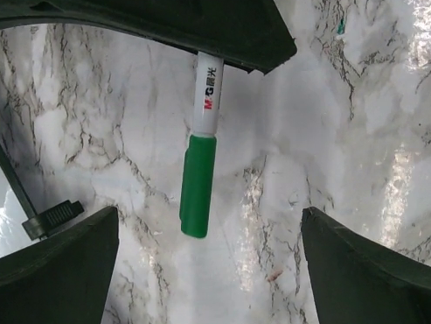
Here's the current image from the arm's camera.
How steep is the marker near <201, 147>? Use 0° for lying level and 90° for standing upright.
1 degree
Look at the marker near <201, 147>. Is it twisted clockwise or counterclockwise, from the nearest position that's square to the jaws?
Clockwise
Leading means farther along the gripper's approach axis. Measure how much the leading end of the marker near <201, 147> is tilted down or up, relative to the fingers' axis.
53 degrees up
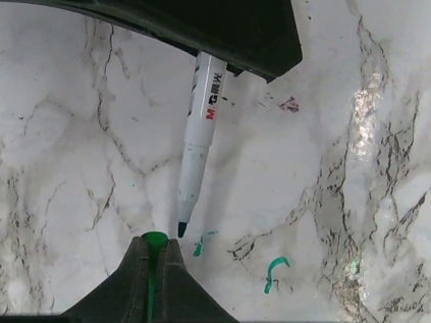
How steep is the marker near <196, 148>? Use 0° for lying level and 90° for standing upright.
17 degrees
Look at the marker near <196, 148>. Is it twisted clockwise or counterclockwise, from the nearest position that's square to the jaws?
Clockwise
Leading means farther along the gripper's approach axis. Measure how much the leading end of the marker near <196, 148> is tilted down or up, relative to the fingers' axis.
60 degrees up
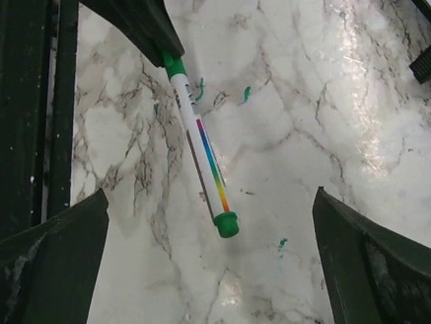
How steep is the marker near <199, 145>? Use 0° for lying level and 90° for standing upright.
16 degrees
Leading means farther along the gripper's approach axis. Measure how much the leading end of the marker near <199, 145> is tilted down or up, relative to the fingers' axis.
4 degrees up
